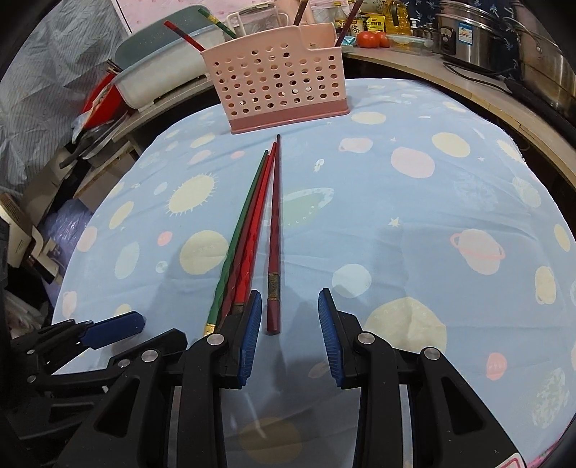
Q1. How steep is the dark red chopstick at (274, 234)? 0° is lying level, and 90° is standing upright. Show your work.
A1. Ends: upper (278, 134); lower (273, 334)
Axis, lower to upper (right, down, forward): [-0.02, -0.78, 0.63]
Up: [-0.22, -0.60, -0.77]
Result: 1°

